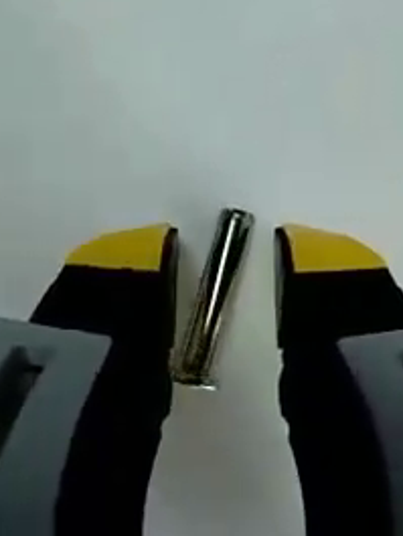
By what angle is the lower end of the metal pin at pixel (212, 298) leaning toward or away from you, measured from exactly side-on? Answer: 2 degrees toward
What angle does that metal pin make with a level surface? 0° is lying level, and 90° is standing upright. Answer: 1 degree
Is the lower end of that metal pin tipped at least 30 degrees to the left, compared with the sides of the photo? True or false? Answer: false
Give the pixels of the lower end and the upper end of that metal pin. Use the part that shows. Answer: (185, 385) and (238, 209)
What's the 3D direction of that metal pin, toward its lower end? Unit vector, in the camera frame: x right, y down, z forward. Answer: [-0.28, 0.96, -0.09]
